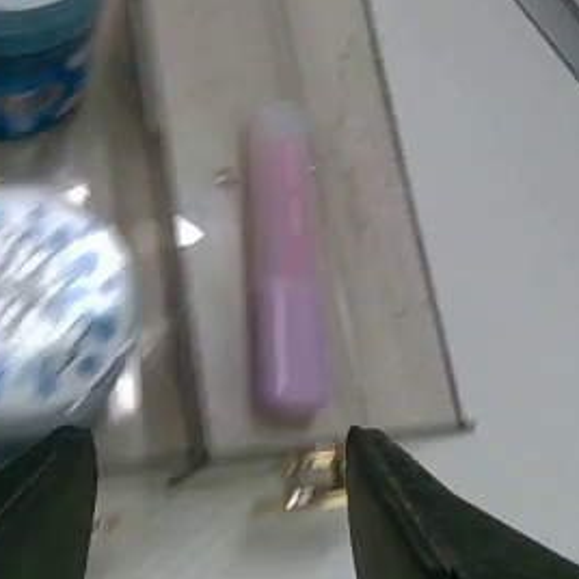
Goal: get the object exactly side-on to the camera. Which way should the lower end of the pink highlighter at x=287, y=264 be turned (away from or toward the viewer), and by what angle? turn it 32° away from the viewer
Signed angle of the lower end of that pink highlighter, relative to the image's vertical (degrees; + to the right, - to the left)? 5
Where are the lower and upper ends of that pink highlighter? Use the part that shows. x=300, y=420 and x=272, y=102
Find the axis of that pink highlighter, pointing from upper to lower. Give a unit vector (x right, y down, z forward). x=0.08, y=0.87, z=-0.49
